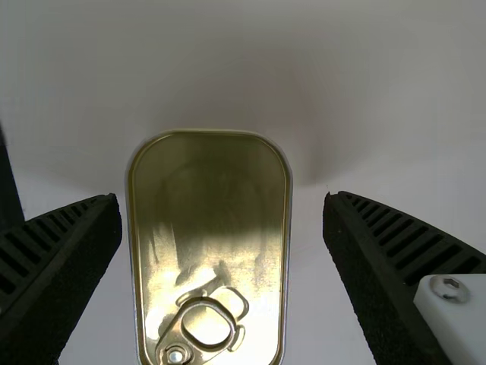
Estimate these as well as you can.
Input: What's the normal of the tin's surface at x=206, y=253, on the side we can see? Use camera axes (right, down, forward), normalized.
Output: x=0.05, y=0.21, z=-0.98
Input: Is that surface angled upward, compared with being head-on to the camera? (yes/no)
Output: No
